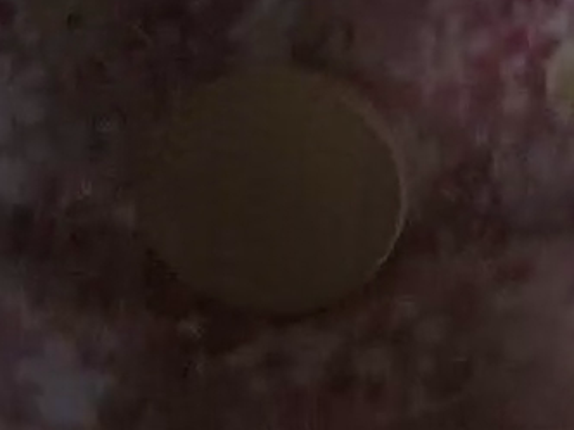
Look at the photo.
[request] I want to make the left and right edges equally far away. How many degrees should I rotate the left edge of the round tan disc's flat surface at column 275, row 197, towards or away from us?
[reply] turn it 2° towards us
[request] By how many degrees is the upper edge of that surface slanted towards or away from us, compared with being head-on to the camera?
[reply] 11° towards
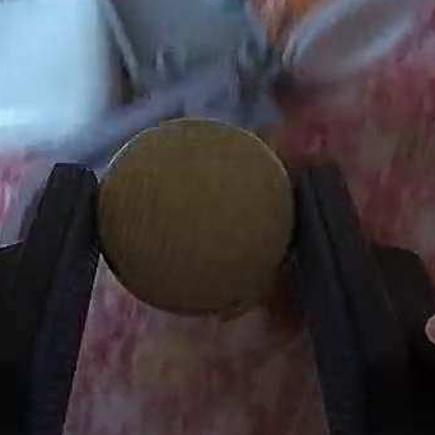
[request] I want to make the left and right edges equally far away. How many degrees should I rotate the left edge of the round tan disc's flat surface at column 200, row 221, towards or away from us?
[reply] turn it 2° towards us
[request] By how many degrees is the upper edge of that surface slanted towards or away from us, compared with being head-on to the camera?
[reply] 2° towards
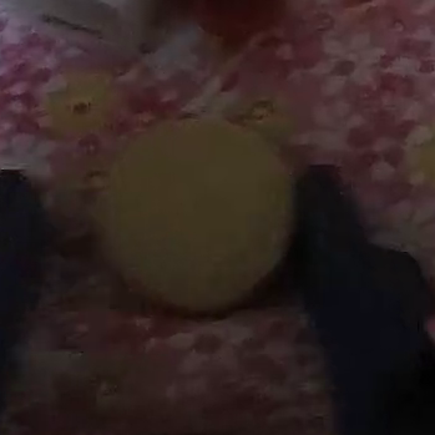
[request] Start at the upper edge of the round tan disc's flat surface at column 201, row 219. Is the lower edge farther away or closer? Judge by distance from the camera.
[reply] closer
